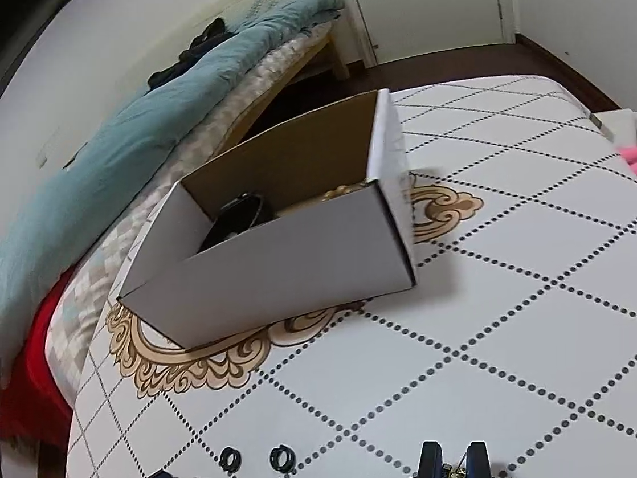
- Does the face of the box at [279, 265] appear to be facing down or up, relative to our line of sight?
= down
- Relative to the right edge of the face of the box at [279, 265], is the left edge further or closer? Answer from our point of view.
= further
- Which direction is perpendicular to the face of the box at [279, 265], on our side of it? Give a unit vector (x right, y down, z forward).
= x=-0.09, y=0.69, z=-0.71
